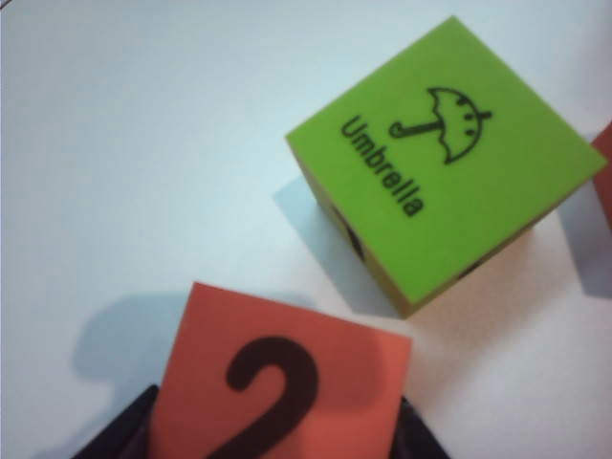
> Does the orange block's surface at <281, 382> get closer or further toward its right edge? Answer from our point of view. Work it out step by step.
Normal (right, down, forward): x=-0.13, y=-0.25, z=-0.96
Result: Closer.
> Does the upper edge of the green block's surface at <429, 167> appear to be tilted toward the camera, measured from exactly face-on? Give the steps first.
Normal (right, down, forward): x=-0.18, y=-0.25, z=-0.95
Result: No.
